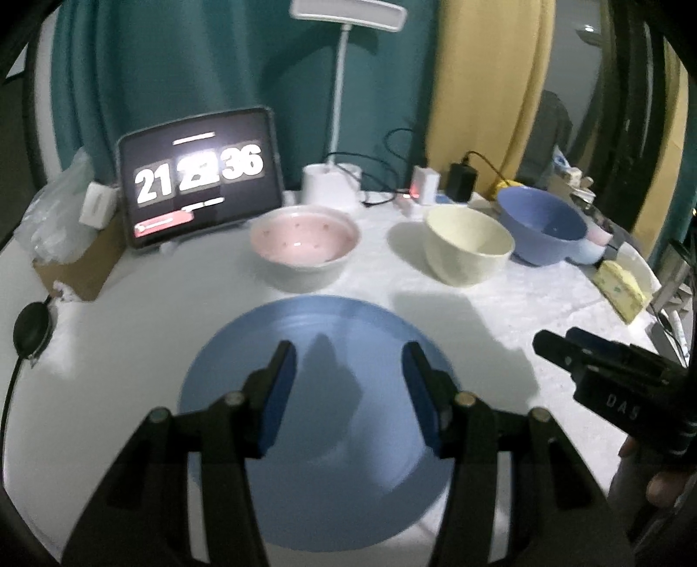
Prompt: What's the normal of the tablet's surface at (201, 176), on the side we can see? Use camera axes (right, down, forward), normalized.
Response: [0.50, 0.17, -0.85]

